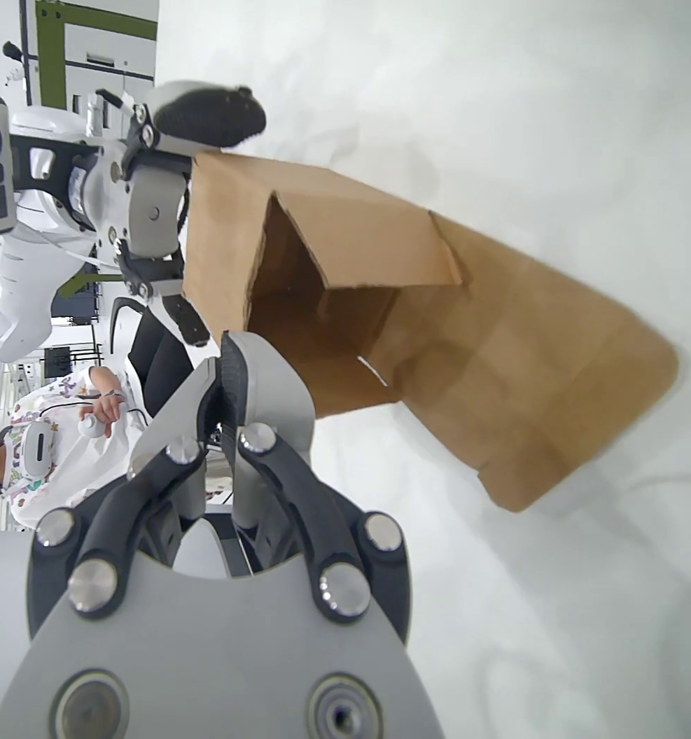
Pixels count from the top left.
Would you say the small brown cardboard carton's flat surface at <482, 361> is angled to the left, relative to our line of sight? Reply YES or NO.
YES

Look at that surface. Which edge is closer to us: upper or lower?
upper

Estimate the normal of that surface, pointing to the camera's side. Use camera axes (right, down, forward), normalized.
x=-0.74, y=0.15, z=-0.66

